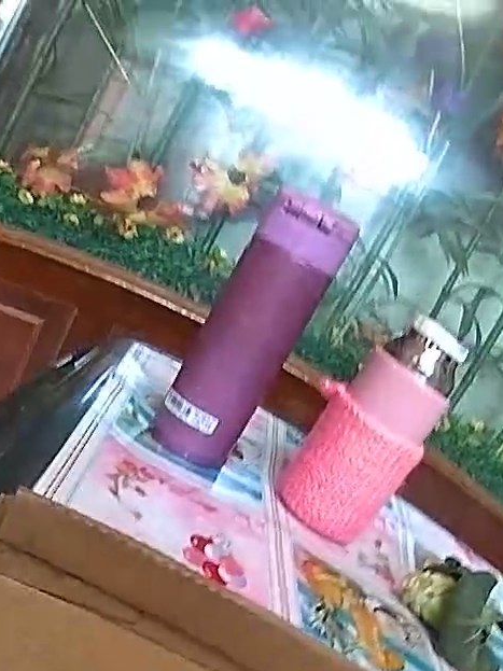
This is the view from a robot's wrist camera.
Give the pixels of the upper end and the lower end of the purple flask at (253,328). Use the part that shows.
(322,202) and (182,457)

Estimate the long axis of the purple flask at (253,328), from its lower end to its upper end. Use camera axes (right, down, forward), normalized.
x=0.48, y=-0.87, z=-0.12

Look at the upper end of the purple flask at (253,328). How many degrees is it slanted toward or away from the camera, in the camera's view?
toward the camera by 6°

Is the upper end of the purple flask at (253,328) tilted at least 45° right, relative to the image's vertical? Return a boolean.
false

